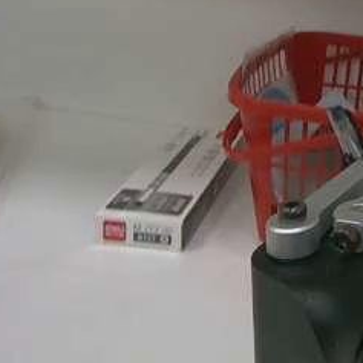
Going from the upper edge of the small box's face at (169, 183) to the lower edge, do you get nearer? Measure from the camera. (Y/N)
Y
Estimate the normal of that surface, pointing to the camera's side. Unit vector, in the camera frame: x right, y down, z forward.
x=-0.01, y=-0.87, z=-0.49
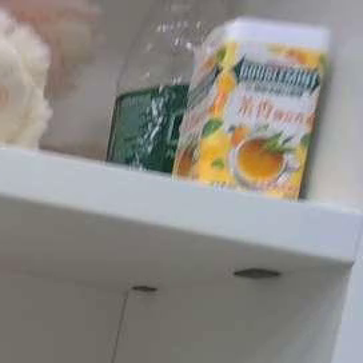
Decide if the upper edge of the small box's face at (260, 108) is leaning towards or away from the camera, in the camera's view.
away from the camera
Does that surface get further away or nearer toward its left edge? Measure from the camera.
nearer
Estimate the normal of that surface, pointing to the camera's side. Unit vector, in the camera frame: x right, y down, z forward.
x=0.30, y=-0.23, z=-0.92
